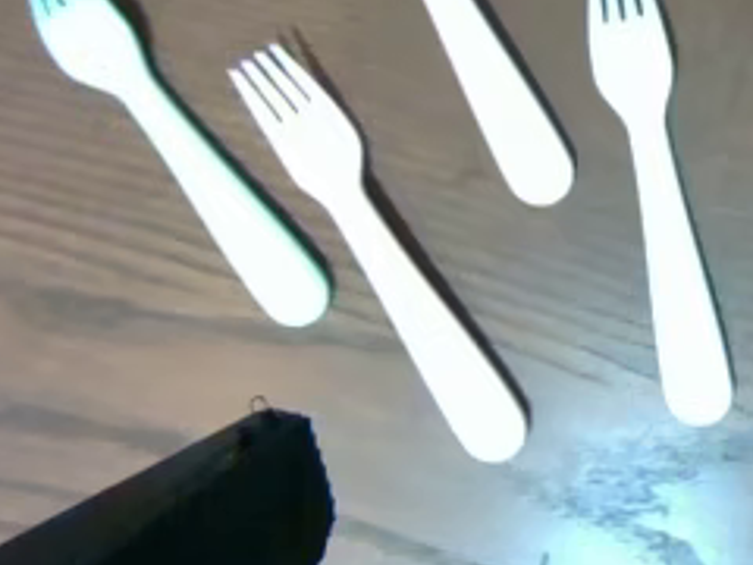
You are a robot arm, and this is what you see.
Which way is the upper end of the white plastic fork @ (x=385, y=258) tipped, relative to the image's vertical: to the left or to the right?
Left.
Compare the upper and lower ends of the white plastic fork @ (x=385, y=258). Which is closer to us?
Lower.
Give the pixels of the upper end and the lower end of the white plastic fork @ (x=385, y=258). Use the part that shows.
(x=258, y=51) and (x=509, y=457)
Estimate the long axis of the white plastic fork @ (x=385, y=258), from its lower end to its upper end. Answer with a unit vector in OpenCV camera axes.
[-0.51, -0.85, 0.14]
